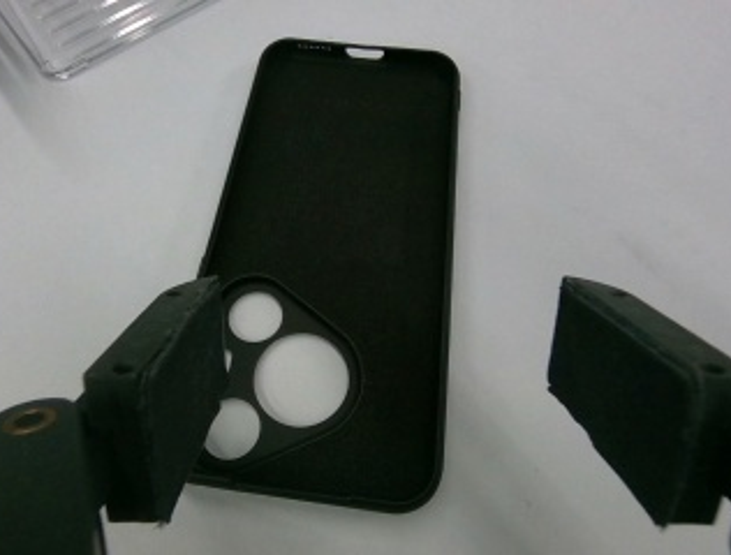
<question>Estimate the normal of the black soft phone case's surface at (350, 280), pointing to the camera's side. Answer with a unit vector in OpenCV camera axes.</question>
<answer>(0.03, -0.40, -0.91)</answer>
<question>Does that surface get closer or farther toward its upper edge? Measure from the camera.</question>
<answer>farther</answer>
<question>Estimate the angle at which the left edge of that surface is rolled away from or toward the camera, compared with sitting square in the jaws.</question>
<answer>1° away</answer>
